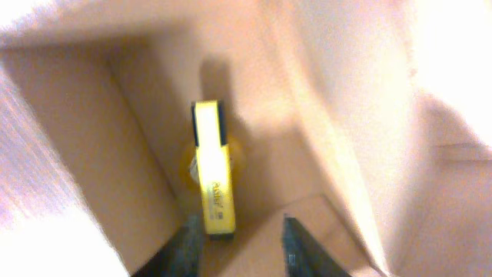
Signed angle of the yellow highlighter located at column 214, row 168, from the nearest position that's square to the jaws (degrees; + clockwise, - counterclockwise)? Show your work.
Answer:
Ends: upper column 206, row 101; lower column 221, row 239
Axis, lower to upper (right, down, forward): [-0.07, -0.97, -0.25]
Fingers: [0.00, -0.42, 0.91]
Result: -4
